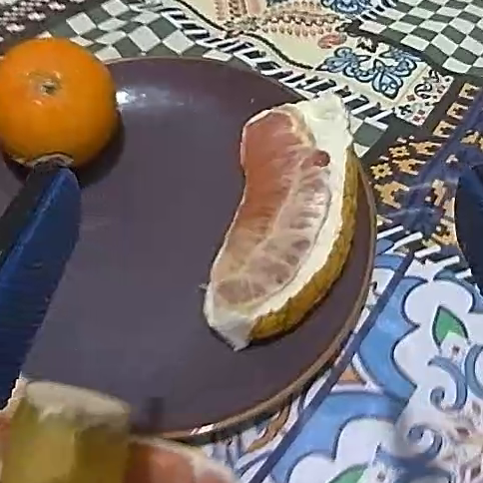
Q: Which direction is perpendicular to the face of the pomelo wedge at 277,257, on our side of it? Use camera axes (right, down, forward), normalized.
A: x=-0.47, y=-0.51, z=-0.72
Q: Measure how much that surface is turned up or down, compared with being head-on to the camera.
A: 33 deg up.
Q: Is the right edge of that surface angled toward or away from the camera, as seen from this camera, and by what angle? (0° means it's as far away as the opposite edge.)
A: 29 deg toward.
